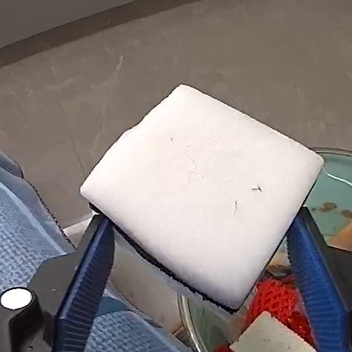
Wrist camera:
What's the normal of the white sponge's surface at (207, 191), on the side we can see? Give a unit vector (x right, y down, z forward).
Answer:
(-0.02, -0.50, -0.87)
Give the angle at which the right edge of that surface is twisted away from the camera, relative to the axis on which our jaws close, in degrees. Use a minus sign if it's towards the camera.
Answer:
0
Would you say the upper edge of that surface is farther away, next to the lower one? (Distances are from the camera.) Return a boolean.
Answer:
True
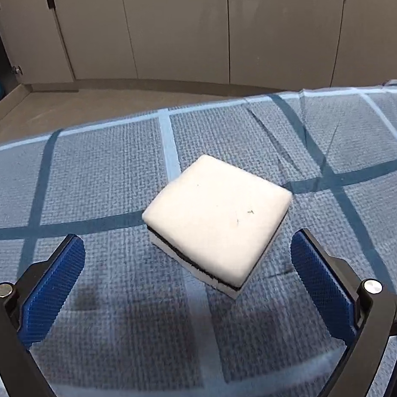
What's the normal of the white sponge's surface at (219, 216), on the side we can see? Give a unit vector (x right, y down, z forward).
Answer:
(-0.06, -0.55, -0.83)
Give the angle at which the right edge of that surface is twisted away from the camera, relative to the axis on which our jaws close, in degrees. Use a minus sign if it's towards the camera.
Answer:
-6
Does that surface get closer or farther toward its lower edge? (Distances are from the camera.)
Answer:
Closer
